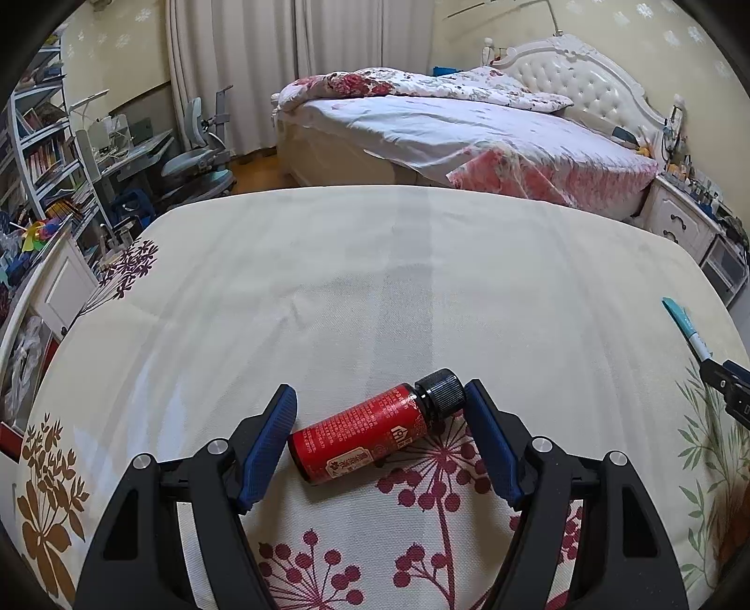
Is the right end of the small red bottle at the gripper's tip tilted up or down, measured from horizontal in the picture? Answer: Up
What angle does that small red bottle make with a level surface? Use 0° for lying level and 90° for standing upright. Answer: 2 degrees
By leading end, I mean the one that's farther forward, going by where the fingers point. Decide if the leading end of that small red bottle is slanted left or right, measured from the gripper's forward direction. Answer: Right
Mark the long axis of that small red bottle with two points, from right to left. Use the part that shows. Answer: (460,382) and (296,466)
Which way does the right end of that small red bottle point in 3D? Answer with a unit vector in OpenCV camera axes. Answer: (0.89, -0.38, 0.27)
